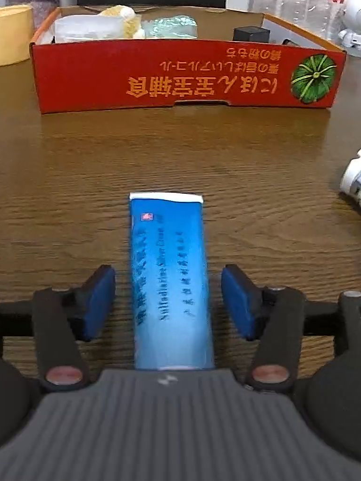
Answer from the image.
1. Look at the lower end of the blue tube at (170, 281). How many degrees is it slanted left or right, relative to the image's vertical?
3 degrees right.
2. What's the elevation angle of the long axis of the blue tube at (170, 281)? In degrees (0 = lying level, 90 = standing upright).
0 degrees.
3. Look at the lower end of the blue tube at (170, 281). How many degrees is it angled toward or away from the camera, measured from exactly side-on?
40 degrees toward.
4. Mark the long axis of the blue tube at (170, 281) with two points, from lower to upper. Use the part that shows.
(174, 371) and (165, 191)
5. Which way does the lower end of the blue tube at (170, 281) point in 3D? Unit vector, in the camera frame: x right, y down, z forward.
(0.06, 0.72, -0.69)
